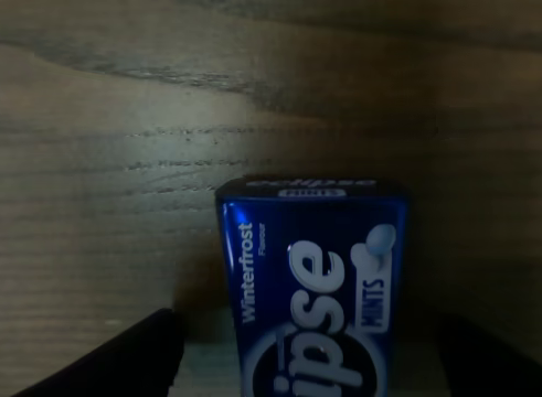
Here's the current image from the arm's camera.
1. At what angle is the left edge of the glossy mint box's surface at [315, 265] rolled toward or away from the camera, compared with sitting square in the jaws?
1° away
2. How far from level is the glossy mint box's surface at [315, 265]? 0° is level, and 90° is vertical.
3°
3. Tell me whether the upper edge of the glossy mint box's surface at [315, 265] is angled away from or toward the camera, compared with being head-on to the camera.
Toward
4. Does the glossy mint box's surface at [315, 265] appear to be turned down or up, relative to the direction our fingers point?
Up
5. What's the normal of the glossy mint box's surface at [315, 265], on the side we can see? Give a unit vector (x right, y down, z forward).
x=-0.14, y=0.16, z=-0.98
